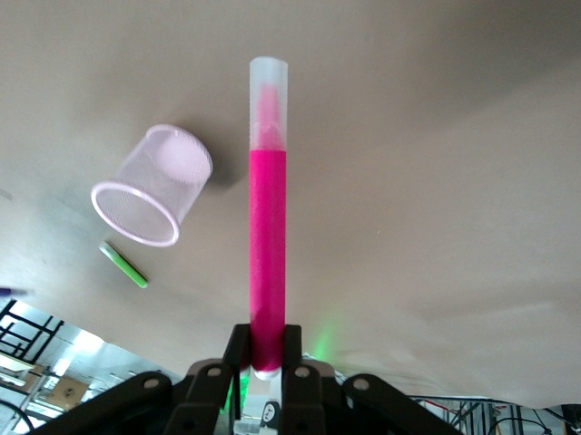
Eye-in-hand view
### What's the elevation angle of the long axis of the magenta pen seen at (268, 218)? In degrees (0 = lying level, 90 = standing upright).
42 degrees

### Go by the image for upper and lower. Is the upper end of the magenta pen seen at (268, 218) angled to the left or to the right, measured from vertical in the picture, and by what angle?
0 degrees

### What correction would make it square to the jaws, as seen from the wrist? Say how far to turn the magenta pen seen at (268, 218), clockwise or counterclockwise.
turn it CCW by 1 degree

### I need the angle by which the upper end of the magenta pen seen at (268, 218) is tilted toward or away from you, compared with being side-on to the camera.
toward by 7 degrees

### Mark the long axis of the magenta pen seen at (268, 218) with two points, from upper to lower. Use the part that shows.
(269, 57) and (268, 378)

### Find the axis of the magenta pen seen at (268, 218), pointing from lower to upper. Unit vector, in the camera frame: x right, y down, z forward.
[0.01, -0.99, -0.10]

